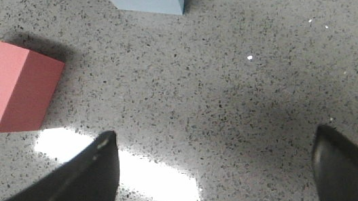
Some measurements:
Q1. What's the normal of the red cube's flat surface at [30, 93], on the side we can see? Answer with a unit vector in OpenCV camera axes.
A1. (0.95, 0.29, -0.13)

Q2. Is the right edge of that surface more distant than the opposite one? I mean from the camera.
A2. yes

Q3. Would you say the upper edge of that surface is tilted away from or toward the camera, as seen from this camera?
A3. toward

